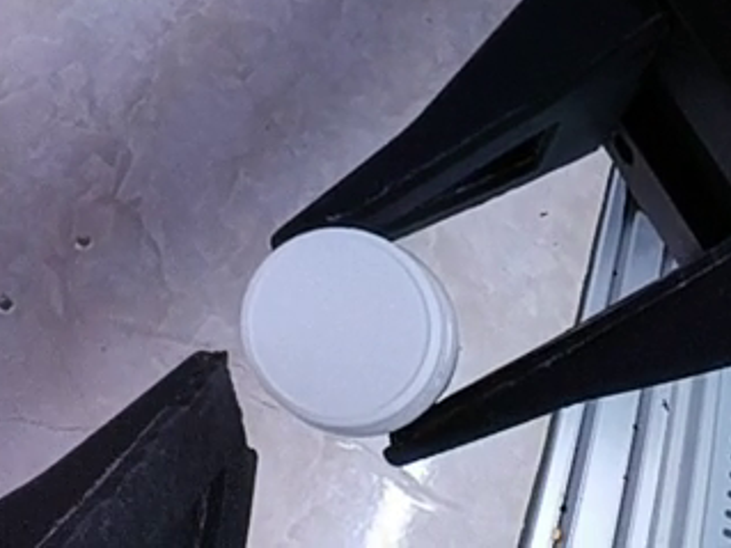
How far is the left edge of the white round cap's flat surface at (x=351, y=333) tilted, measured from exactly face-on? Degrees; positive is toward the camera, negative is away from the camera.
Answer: -5
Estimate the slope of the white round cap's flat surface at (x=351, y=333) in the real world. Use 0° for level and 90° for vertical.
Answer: 29 deg
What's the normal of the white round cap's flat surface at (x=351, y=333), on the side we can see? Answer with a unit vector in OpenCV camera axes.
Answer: [-0.07, -0.13, -0.99]
